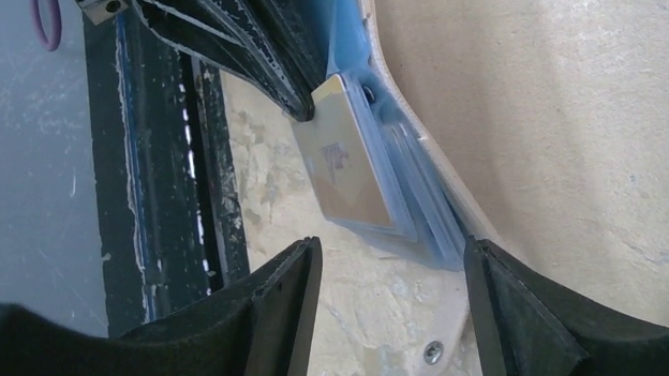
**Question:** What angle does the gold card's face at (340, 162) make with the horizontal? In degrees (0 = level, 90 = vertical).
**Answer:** 40°

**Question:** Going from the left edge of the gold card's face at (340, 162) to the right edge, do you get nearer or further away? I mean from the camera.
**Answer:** nearer

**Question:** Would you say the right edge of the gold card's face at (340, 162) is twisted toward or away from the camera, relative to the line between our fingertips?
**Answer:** toward

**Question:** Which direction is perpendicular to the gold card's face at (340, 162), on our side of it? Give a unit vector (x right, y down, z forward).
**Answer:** (-0.89, 0.34, -0.30)

